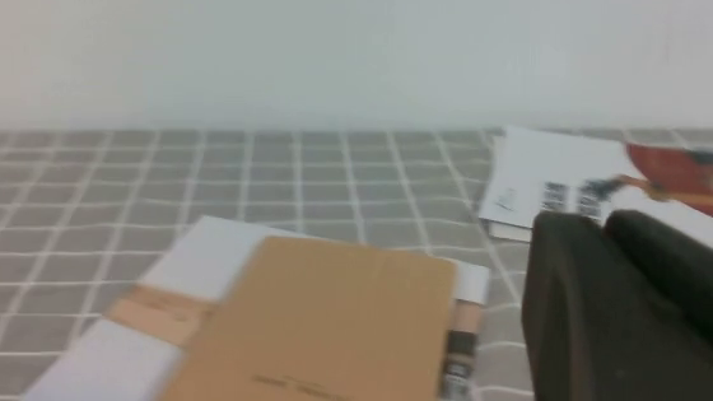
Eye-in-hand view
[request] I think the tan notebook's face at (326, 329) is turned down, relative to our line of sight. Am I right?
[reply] No
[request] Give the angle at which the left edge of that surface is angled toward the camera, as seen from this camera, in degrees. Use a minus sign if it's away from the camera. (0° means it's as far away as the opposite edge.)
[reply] 2
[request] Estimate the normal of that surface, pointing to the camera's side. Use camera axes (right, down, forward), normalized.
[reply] [0.04, -0.88, -0.47]
